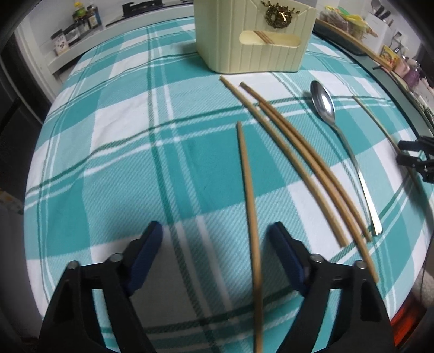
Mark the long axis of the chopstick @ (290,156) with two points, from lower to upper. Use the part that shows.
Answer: (344,247) and (219,77)
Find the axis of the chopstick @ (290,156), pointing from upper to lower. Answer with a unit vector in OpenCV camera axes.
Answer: x=0.46, y=0.81, z=-0.36
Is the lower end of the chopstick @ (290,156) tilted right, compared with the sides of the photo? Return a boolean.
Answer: true
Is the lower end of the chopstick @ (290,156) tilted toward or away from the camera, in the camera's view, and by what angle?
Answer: toward by 20 deg
